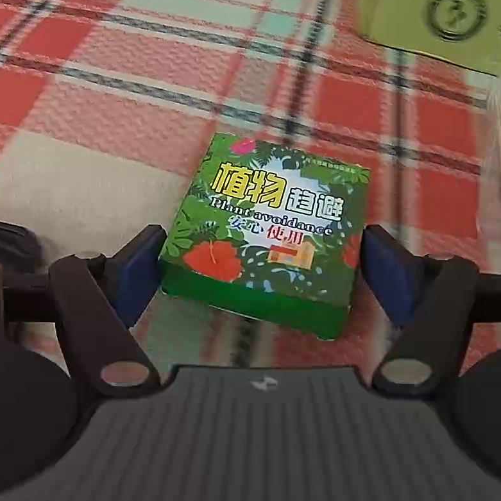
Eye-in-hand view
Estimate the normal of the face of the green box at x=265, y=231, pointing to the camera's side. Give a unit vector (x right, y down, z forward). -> [0.07, -0.50, -0.86]
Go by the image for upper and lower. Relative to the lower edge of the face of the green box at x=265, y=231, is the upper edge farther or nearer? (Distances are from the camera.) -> farther
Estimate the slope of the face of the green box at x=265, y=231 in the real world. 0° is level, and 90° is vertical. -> 3°
